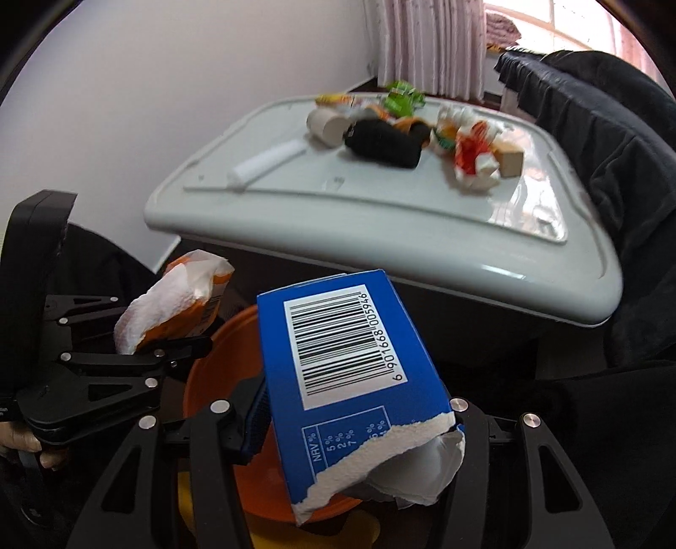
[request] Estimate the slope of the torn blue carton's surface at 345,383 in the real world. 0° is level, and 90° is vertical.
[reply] 8°
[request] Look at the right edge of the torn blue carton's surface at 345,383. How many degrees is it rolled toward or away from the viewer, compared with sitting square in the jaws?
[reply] 4° toward the viewer
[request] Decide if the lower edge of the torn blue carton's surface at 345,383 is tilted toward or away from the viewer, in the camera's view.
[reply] toward the viewer
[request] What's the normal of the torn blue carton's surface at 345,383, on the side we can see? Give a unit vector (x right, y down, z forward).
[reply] [-0.08, -0.70, -0.71]
